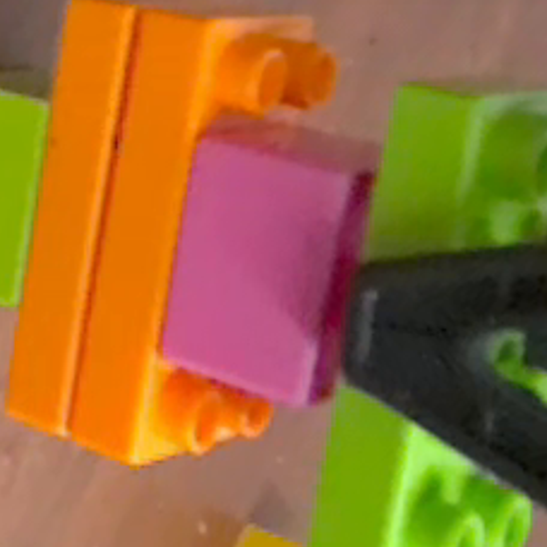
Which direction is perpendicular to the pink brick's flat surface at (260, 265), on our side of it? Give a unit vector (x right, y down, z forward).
[0.14, 0.26, -0.96]
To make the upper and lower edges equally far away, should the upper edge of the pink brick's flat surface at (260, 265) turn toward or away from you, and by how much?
turn it away from me by 15 degrees
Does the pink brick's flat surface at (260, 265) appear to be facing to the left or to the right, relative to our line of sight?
to the right
